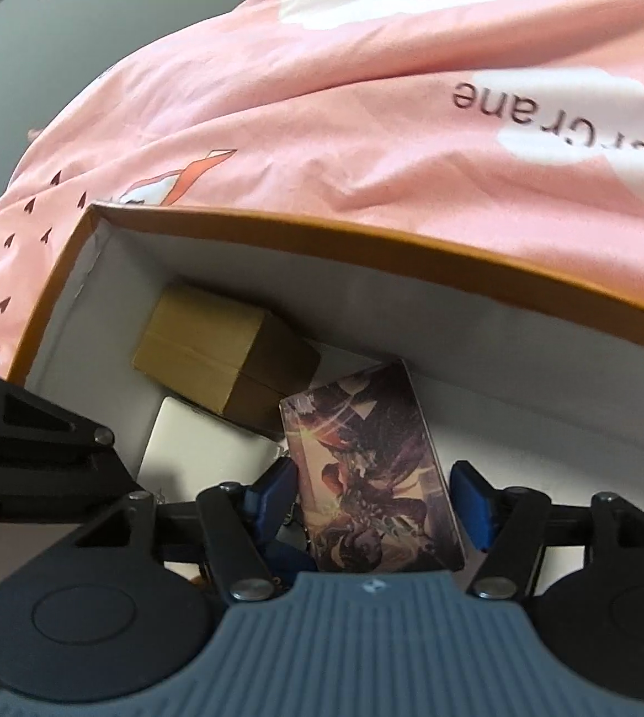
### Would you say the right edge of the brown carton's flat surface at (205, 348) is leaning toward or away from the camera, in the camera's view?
Toward.

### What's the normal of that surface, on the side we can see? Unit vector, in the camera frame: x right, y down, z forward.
(-0.34, -0.26, -0.91)

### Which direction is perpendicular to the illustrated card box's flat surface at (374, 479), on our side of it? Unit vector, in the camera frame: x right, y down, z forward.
(-0.34, -0.36, -0.87)

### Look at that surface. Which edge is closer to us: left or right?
Right.

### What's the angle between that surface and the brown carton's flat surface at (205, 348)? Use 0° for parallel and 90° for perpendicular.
7 deg.

